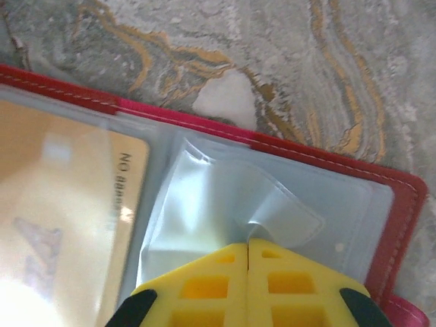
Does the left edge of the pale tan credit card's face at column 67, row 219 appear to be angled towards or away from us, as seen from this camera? Away from us.
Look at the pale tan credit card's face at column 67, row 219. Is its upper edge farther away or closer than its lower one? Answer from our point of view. Closer.
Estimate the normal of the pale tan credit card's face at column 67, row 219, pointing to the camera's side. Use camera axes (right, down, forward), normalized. (-0.09, 0.18, -0.98)
